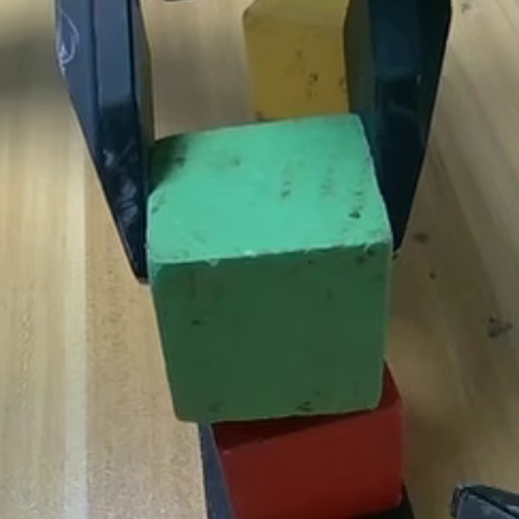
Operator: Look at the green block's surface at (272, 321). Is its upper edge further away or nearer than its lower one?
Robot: nearer
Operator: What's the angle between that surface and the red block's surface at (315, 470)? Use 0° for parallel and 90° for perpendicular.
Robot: 9°
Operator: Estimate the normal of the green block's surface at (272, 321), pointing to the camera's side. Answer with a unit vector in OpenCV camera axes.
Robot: [0.06, 0.61, -0.79]
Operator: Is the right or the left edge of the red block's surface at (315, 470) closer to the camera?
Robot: left
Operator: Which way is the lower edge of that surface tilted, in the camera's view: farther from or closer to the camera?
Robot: farther
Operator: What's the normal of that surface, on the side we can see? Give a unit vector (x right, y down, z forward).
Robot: [0.22, 0.57, -0.79]
